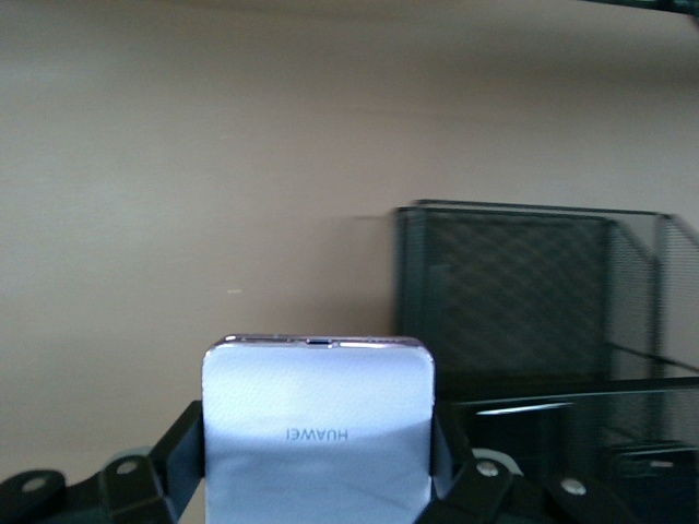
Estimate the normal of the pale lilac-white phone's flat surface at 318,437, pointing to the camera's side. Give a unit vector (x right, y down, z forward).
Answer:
[-0.01, 0.04, -1.00]
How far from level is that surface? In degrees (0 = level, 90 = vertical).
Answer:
10 degrees.
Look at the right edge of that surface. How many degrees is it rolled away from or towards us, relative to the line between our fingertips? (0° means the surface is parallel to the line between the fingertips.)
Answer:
1 degree towards us.
